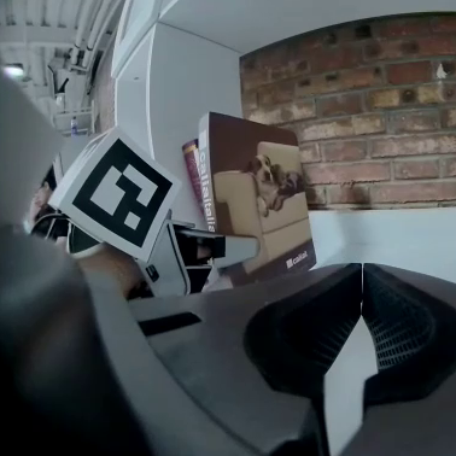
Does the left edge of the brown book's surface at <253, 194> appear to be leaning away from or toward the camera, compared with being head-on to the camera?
Toward
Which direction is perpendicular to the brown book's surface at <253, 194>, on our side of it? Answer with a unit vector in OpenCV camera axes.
x=0.45, y=0.06, z=-0.89
